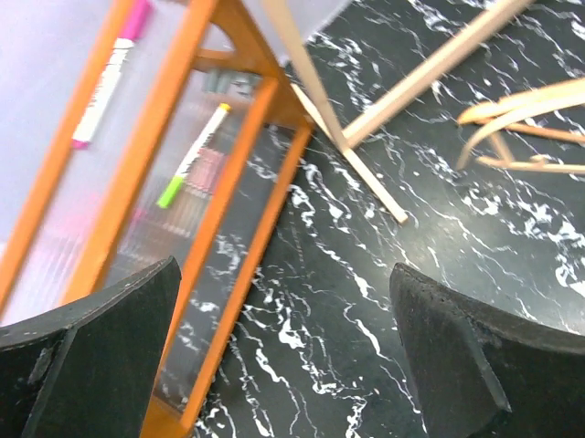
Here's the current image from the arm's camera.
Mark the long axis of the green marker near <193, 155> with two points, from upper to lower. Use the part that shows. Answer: <226, 103> and <160, 207>
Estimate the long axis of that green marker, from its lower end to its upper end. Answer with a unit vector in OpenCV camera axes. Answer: (0.54, -0.84, 0.01)
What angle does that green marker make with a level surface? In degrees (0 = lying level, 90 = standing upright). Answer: 1°
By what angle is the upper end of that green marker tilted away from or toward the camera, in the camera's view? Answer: 1° away from the camera
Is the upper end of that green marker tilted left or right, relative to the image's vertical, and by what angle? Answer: 32° right
